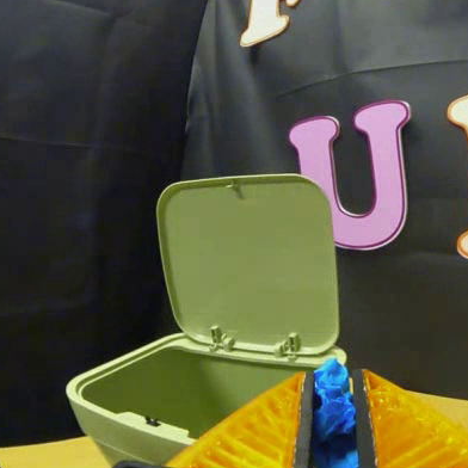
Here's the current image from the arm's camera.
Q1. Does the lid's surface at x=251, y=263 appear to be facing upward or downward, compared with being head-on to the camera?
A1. Down

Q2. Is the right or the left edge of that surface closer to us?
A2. Right

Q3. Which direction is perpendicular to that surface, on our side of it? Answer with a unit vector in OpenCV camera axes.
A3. x=-0.43, y=0.19, z=-0.88

